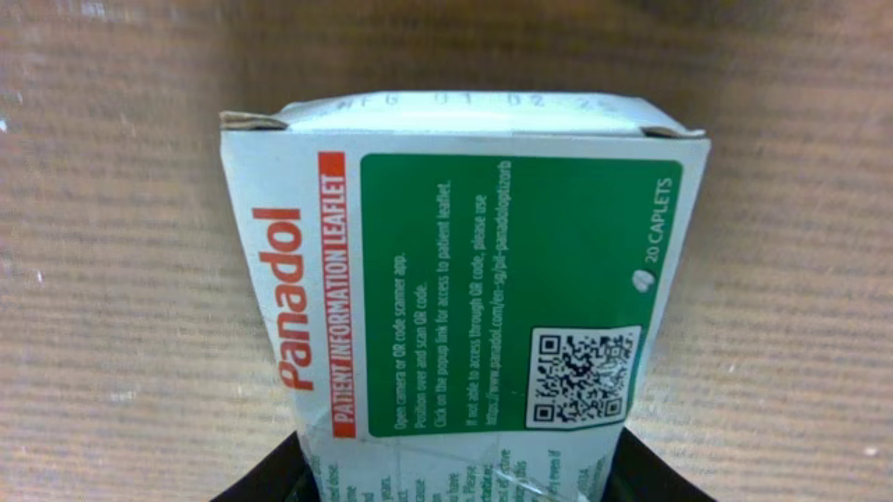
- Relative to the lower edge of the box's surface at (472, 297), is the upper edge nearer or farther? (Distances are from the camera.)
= Nearer.
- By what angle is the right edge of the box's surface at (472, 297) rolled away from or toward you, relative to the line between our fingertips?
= 1 deg away.
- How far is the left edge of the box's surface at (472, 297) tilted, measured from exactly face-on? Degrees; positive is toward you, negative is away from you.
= 4
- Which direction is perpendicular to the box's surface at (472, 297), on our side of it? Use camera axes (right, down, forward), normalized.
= x=0.01, y=0.31, z=-0.95
